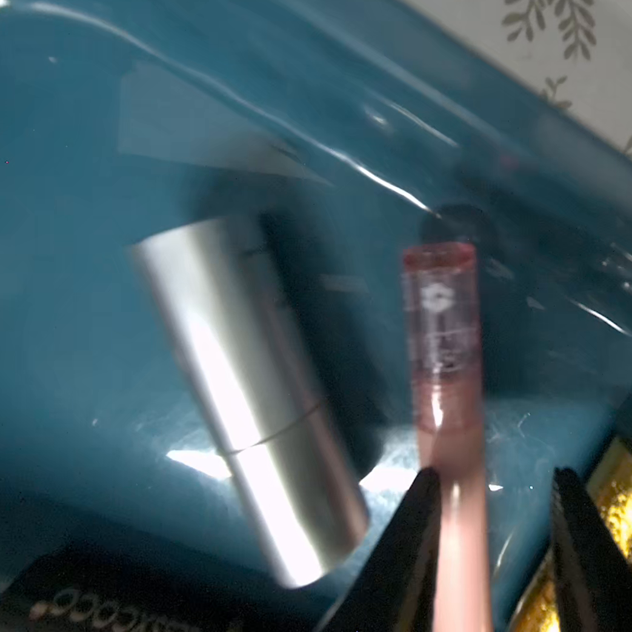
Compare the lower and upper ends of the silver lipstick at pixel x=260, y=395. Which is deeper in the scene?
lower
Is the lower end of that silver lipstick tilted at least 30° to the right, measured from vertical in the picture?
no
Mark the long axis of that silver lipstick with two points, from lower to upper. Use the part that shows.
x=330, y=571 and x=192, y=223
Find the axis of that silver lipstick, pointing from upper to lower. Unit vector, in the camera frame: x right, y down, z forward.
x=0.34, y=0.92, z=0.19
